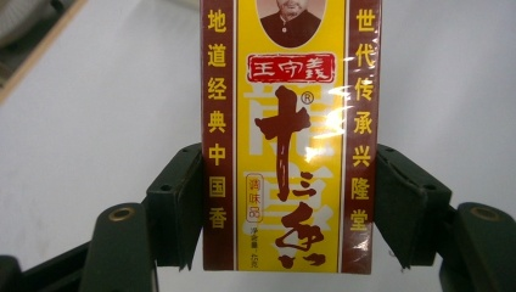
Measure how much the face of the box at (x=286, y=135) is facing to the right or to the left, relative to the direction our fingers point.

Left by 2°.

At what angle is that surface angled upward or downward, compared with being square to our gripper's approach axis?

Up by 12°.

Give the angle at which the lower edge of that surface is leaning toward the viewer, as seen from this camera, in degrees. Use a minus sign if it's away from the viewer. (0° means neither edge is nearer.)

-3

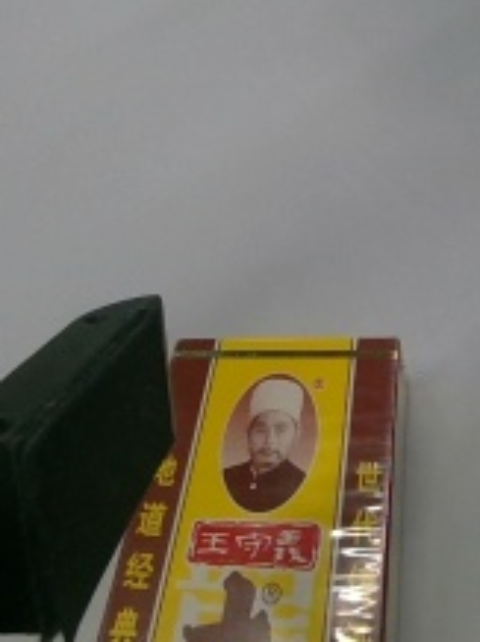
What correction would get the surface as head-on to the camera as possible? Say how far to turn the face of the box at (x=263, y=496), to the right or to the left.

Turn it right by 16°.

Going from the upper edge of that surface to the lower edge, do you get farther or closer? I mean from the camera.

Closer.

